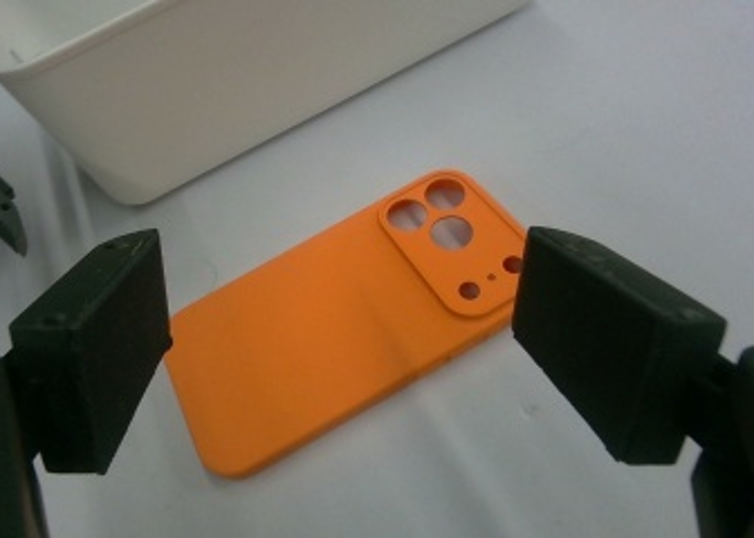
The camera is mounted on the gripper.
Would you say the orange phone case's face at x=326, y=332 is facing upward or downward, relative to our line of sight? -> up
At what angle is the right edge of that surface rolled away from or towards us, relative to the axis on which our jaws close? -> 14 degrees towards
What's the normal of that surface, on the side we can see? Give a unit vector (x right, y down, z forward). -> x=-0.11, y=-0.50, z=-0.86
